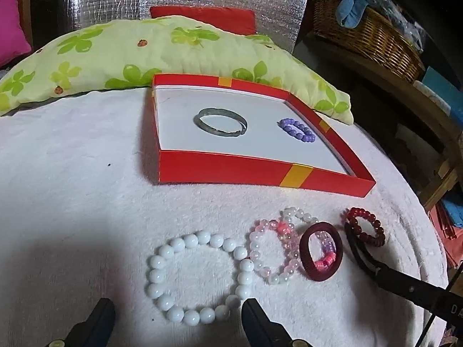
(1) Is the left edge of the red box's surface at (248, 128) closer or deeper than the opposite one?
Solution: Closer.
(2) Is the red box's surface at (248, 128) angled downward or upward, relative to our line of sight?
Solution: Upward.
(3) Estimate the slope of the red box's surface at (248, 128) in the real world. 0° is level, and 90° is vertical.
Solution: 1 deg.
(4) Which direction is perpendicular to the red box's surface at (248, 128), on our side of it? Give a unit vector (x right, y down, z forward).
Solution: x=0.25, y=-0.75, z=-0.61
